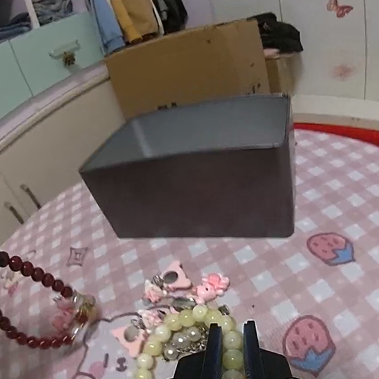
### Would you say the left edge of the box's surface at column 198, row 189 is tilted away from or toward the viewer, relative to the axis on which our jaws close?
Away from the viewer.

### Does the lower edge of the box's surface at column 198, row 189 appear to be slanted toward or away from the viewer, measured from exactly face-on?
Away from the viewer.

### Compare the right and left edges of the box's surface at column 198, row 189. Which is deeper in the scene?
The left edge.

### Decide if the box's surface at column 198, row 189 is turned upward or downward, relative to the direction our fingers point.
Downward.

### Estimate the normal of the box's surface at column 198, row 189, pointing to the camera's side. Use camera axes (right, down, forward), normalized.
x=-0.28, y=0.60, z=-0.75

